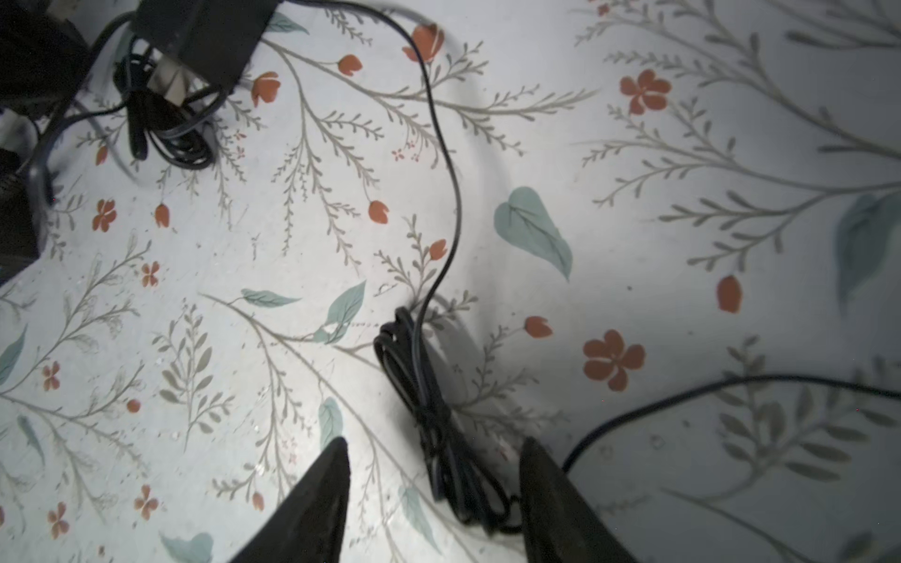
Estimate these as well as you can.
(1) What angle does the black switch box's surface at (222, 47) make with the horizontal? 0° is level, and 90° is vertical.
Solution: 79°
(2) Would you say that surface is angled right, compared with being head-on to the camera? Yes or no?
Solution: yes
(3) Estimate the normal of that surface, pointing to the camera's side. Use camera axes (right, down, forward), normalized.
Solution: x=0.78, y=0.49, z=-0.39
